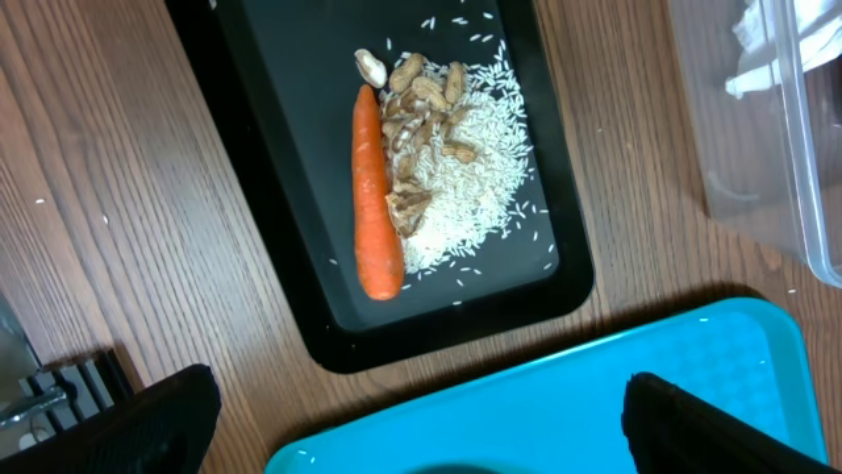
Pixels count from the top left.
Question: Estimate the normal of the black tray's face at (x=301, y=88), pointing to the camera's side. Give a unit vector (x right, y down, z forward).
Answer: x=-0.02, y=0.24, z=-0.97

